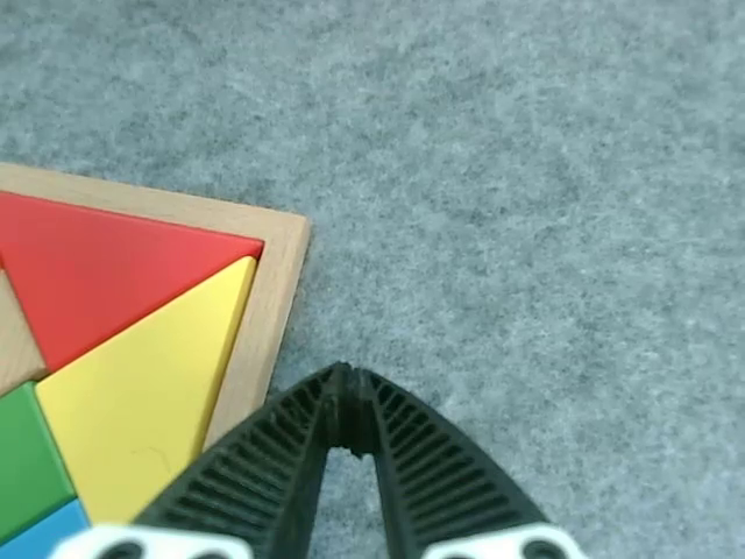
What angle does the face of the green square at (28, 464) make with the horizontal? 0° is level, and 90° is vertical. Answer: 3°
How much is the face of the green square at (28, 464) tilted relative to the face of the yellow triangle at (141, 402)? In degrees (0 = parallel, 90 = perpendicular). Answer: 3°
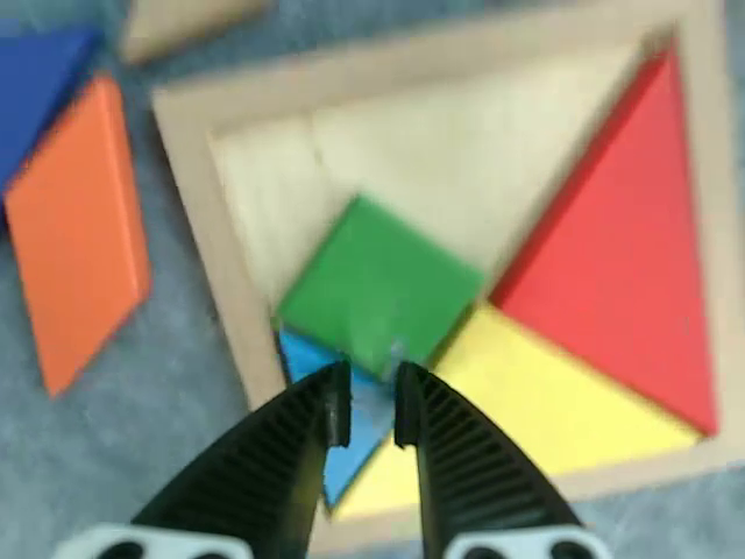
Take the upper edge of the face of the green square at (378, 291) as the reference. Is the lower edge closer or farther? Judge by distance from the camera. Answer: farther
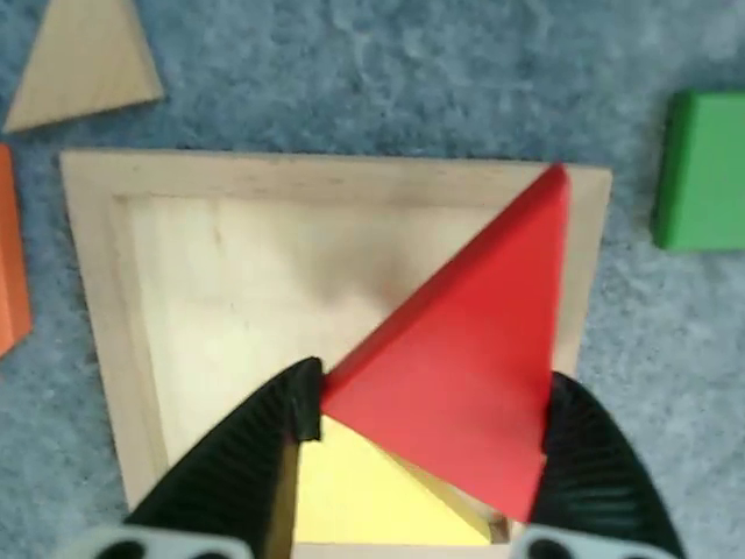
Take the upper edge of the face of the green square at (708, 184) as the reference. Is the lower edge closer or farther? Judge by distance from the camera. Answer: farther
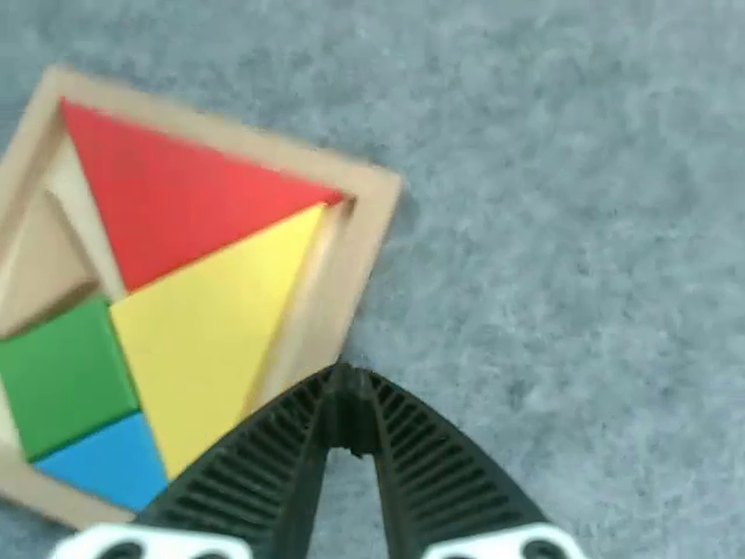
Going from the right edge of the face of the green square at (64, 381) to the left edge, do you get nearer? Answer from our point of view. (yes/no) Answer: no
